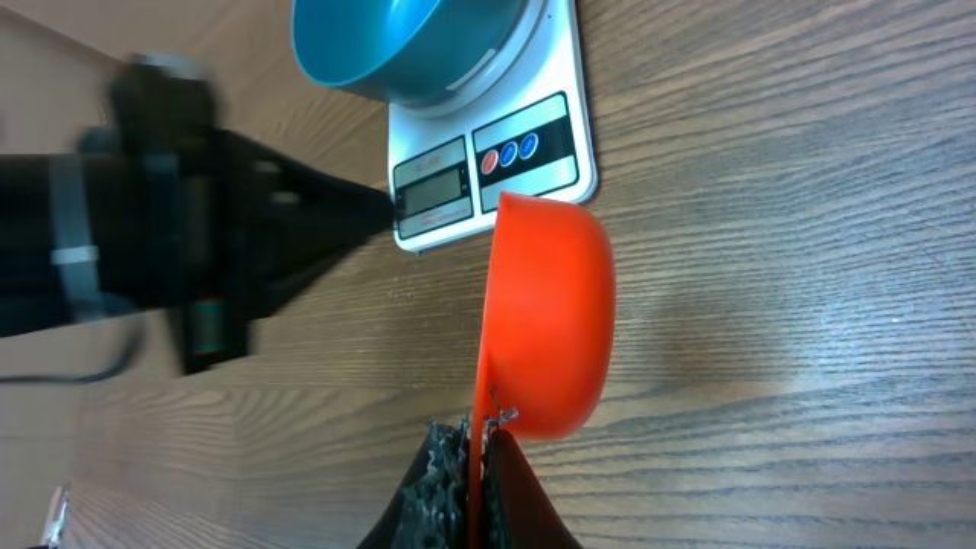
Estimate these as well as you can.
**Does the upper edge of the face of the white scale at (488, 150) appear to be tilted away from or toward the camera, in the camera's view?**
Away

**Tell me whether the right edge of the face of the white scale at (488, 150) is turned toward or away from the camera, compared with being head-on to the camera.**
Toward

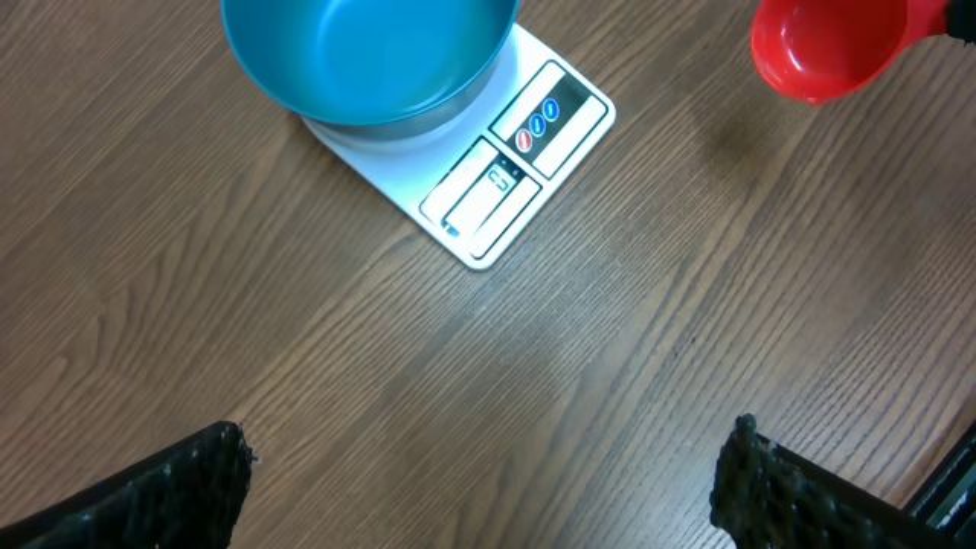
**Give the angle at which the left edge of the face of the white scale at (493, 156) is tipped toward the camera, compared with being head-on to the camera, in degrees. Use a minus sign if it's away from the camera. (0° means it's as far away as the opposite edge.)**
3

